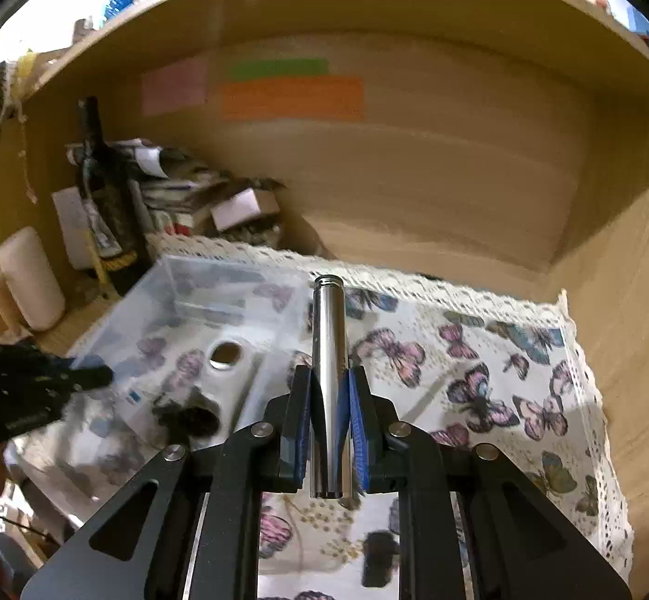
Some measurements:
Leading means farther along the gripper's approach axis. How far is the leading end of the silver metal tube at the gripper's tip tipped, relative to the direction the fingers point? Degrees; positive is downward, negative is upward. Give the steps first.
Ends: upper (328,275); lower (330,498)
Axis, lower to upper (right, down, forward): [0.00, -0.78, 0.62]
Fingers: [0.00, -0.23, 0.97]
Result: -38
